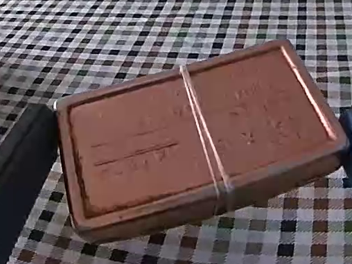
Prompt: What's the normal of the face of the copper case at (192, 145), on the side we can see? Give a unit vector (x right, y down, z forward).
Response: [-0.10, -0.49, -0.87]

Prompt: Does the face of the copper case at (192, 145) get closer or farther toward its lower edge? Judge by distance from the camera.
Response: closer

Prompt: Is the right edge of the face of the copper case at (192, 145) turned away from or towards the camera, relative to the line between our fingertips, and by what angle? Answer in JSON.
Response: {"direction": "towards", "degrees": 4}

